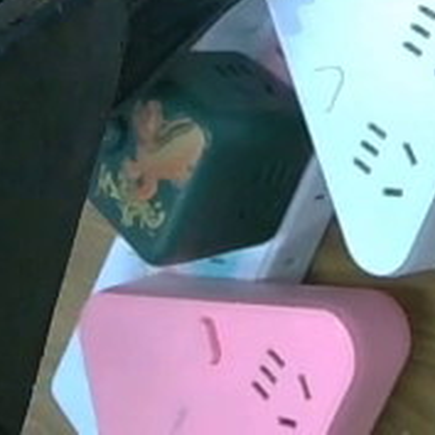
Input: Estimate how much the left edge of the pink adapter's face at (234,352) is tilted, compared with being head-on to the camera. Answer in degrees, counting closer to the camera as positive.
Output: -45
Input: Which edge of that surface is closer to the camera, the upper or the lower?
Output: Upper
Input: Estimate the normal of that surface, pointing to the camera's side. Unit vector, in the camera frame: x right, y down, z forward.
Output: (-0.71, 0.09, -0.69)
